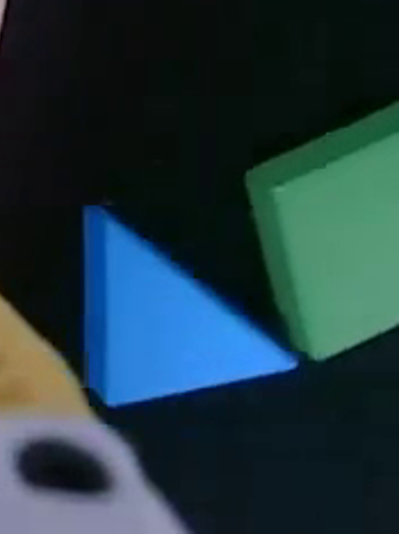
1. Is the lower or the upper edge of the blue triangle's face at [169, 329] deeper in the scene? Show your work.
Normal (right, down, forward): x=0.51, y=0.45, z=-0.73
Result: Lower.
